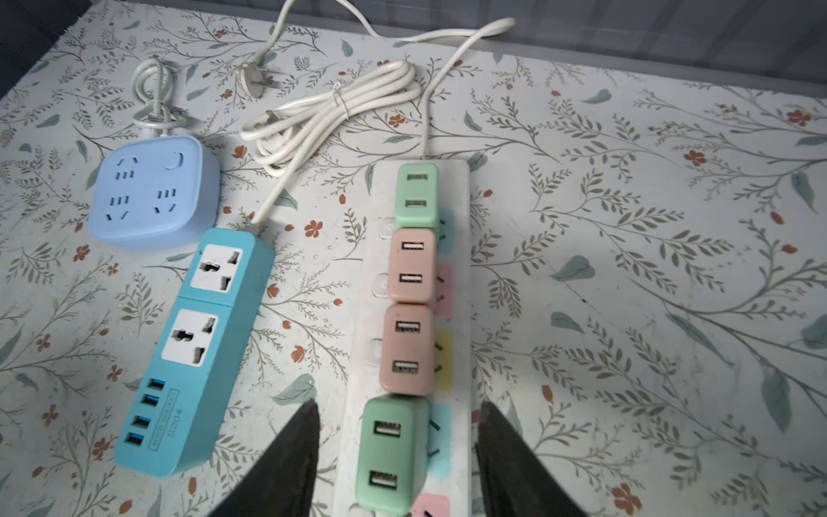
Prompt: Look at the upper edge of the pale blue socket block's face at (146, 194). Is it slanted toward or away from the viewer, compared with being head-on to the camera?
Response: away

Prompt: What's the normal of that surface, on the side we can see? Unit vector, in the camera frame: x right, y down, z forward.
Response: (0.00, -0.31, -0.95)

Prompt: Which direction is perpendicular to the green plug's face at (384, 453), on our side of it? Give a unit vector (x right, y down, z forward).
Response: (-0.08, -0.36, -0.93)

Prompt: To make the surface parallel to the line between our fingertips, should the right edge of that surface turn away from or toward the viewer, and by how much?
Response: turn it 8 deg away from the viewer

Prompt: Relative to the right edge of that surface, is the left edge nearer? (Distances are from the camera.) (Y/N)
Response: N

